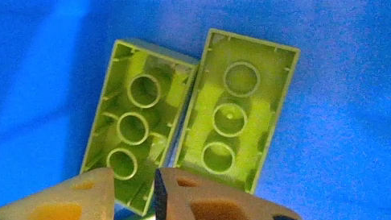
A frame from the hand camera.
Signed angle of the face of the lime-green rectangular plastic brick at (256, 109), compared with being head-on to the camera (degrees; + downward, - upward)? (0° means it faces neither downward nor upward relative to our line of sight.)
12

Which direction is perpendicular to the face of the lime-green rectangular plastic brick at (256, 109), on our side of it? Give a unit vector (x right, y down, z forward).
x=-0.11, y=0.22, z=-0.97

